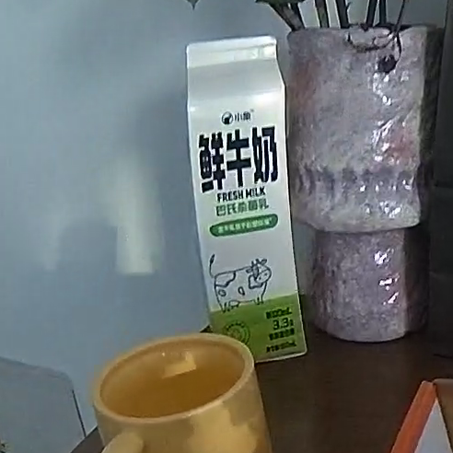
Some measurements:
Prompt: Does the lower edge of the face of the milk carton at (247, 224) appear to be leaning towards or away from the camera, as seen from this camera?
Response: away from the camera

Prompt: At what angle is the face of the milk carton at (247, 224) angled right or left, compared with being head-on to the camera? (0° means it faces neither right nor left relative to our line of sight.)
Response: right by 8°

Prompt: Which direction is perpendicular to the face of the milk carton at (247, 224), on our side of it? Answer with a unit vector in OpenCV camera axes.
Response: [0.10, 0.22, -0.97]

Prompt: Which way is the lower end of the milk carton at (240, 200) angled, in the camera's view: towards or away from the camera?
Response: away from the camera

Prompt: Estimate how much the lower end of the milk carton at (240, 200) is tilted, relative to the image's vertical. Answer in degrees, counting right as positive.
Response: 5

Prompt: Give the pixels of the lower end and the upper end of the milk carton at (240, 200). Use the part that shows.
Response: (263, 362) and (234, 38)

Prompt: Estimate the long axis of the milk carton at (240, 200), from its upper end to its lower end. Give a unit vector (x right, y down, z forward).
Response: [0.13, 0.97, 0.22]

